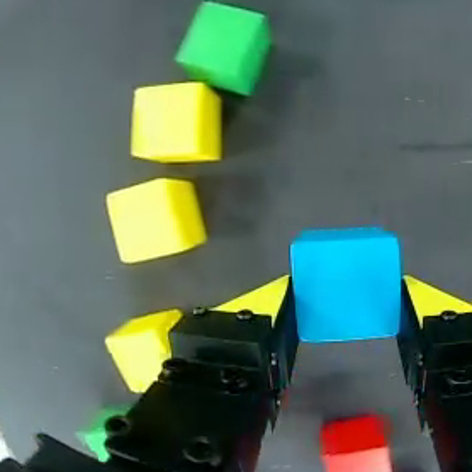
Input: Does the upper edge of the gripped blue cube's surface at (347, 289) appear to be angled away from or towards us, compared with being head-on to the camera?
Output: Towards us.
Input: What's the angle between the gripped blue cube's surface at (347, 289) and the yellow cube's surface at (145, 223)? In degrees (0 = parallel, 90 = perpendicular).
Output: 4 degrees.
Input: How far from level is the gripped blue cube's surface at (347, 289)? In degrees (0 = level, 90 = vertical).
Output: 3 degrees.
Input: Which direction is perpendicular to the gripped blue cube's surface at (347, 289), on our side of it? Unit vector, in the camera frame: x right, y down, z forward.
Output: (-0.26, 0.16, -0.95)
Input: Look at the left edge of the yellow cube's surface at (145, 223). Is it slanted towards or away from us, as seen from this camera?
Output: Away from us.
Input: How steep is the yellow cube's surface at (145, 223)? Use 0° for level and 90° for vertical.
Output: 1 degree.
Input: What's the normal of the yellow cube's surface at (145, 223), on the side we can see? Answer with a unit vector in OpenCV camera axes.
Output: (-0.22, 0.11, -0.97)
